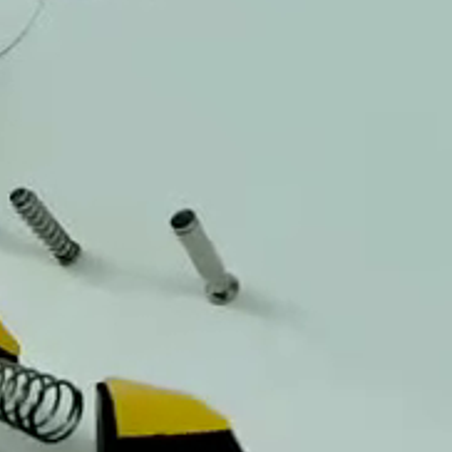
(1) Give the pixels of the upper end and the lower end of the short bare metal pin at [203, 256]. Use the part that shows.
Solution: [176, 211] and [229, 301]
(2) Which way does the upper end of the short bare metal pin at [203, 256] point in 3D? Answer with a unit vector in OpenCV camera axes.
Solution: (-0.31, -0.59, -0.75)
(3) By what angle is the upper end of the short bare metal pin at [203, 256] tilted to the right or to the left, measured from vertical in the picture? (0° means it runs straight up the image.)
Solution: left by 30 deg
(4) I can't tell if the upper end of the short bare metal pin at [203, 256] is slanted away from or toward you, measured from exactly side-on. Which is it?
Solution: toward
